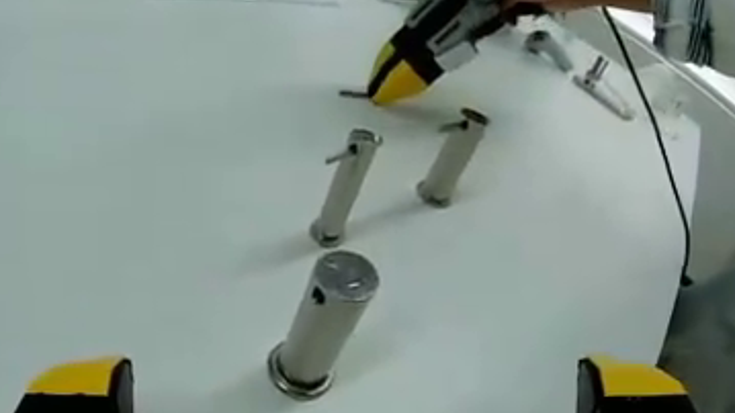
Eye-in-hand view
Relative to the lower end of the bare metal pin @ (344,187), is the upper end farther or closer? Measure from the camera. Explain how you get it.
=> Ends: upper (367,129); lower (322,245)
Axis, lower to upper (right, down, forward): x=0.32, y=-0.72, z=-0.61
Result: closer
